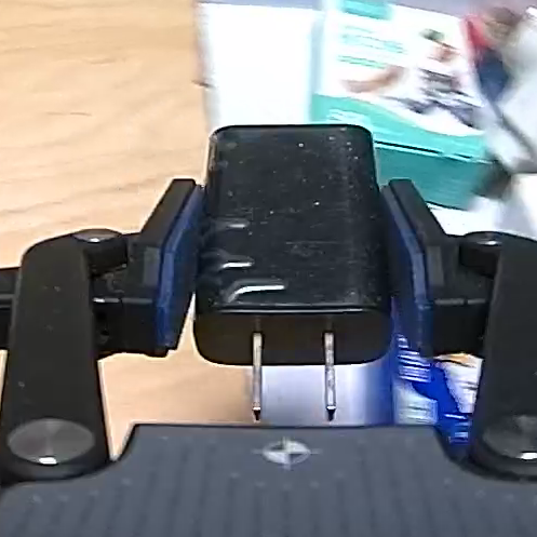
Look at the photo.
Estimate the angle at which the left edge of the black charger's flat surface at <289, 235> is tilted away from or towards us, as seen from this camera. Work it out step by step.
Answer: Normal (right, down, forward): [-0.06, -0.63, -0.78]
Result: away from us by 3°
